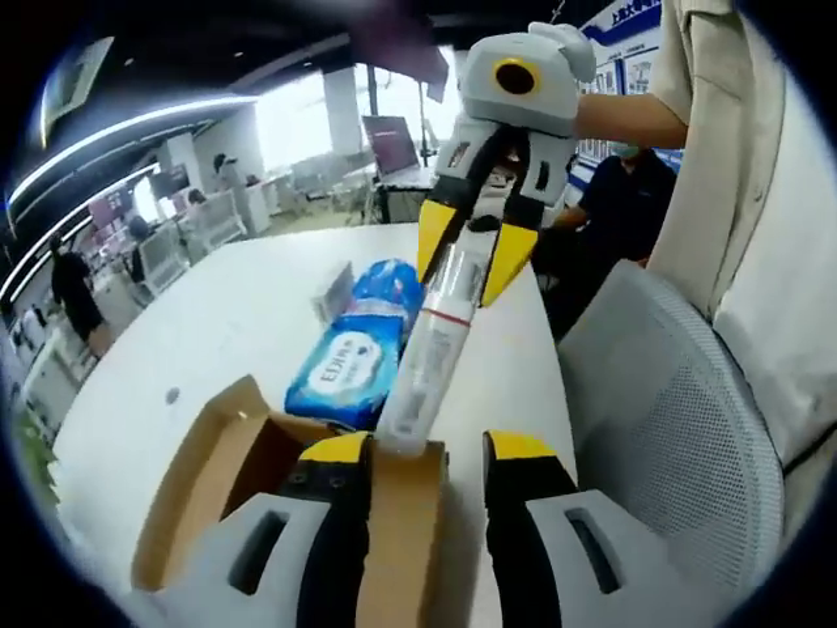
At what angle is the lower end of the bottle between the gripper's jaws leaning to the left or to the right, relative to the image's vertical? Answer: 21° left
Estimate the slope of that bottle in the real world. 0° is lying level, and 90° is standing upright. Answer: 39°
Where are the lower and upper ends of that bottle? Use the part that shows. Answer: <393, 452> and <469, 250>
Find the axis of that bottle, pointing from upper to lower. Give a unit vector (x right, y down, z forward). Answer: (-0.36, 0.93, -0.10)
